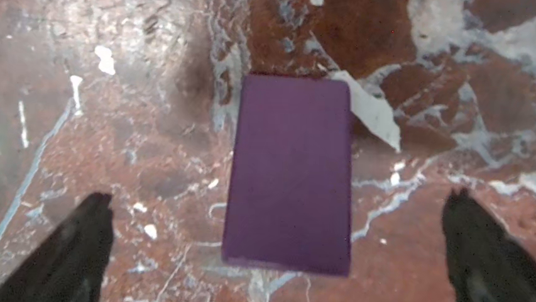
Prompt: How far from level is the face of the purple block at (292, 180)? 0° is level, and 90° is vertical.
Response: 49°

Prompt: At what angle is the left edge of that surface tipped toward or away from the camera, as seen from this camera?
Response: 2° away

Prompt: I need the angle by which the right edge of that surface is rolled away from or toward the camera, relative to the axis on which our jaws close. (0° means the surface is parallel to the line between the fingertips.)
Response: 4° toward

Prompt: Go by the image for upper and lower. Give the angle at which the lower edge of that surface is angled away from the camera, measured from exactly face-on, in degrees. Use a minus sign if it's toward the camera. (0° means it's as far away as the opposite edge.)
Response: -10

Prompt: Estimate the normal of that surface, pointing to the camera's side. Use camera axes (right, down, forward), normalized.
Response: [-0.08, -0.22, -0.97]

